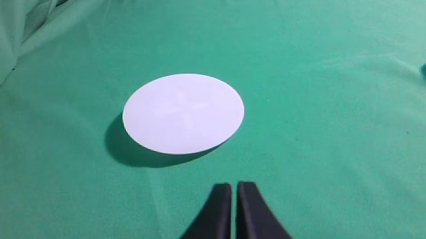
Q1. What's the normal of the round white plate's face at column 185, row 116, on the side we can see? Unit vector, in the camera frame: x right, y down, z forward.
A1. (-0.08, -0.72, -0.68)

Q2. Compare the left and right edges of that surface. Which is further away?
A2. left

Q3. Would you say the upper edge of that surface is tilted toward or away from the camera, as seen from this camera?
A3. away

